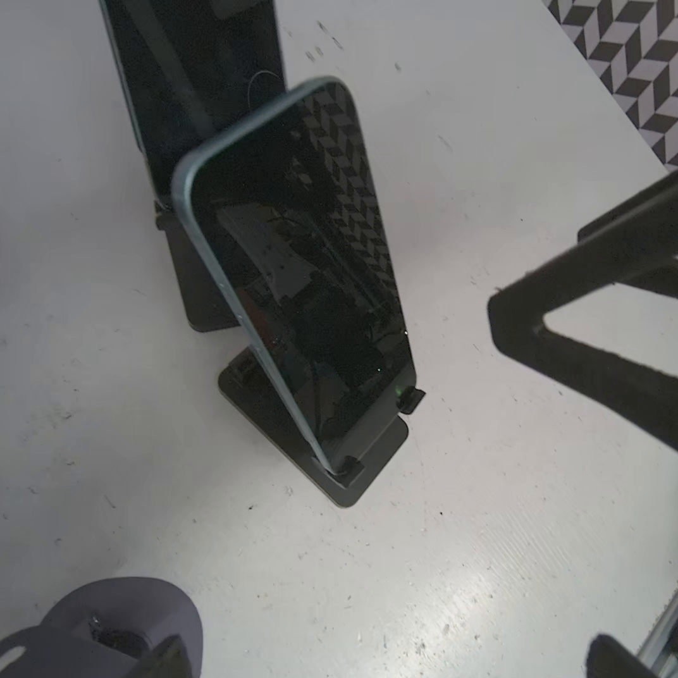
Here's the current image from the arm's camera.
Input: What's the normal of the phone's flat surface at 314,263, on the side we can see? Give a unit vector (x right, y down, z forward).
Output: x=0.65, y=0.34, z=-0.68
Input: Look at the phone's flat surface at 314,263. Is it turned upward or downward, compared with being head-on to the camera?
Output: downward
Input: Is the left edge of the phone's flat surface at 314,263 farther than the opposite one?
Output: no
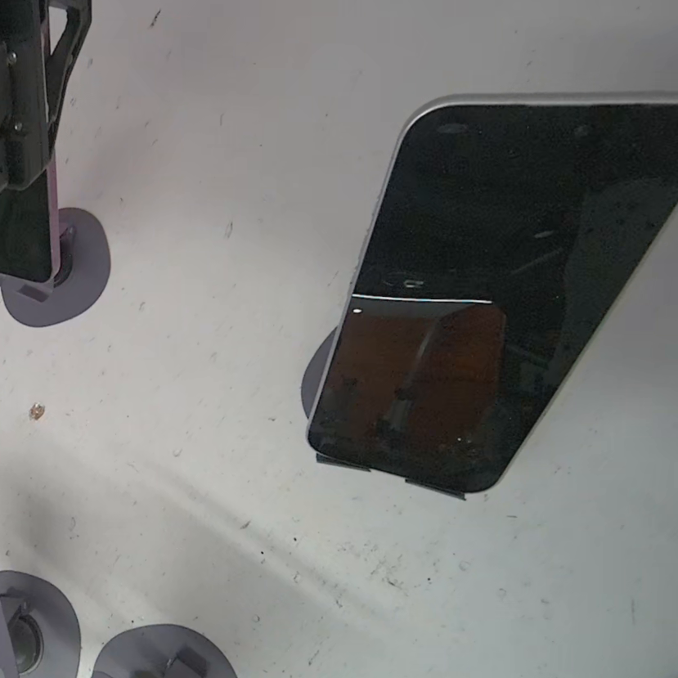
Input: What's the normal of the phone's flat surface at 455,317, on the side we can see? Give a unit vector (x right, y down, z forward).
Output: x=-0.09, y=0.54, z=-0.84
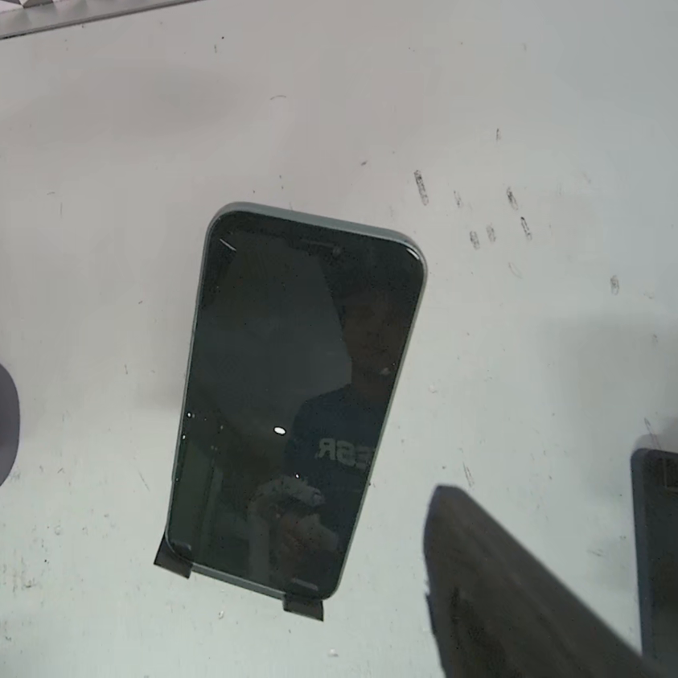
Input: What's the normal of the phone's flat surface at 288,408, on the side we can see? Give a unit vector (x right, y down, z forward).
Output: x=0.05, y=0.45, z=-0.89
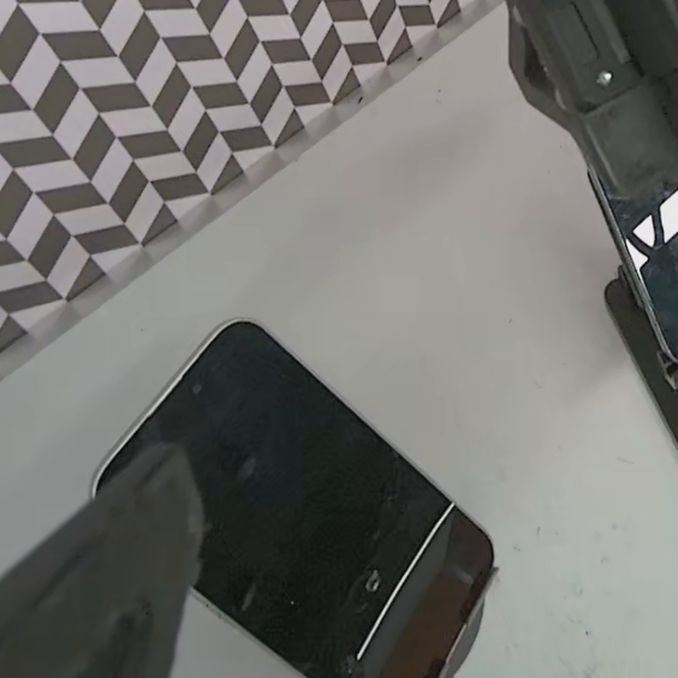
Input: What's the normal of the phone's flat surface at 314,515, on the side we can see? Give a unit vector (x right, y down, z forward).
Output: x=0.35, y=0.07, z=-0.94
